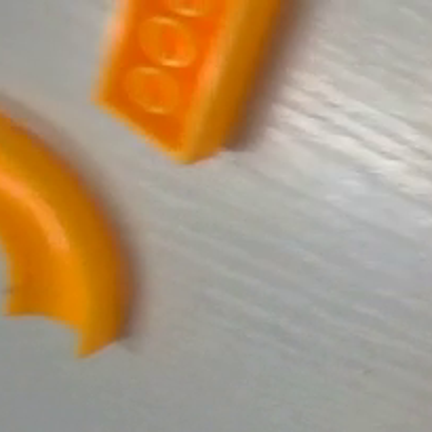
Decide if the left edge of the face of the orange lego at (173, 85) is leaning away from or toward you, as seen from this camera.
away from me
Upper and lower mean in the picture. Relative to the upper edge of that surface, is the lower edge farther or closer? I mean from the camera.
farther
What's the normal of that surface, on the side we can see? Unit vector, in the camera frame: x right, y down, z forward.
[-0.44, 0.27, -0.86]
